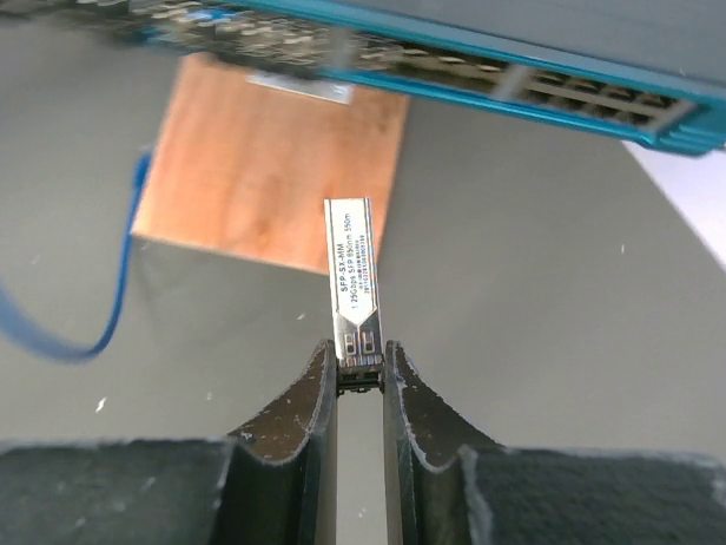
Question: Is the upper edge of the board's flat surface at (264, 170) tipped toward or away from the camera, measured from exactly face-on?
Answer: away

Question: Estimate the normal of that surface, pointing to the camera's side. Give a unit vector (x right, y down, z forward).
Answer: (0.11, -0.20, -0.97)

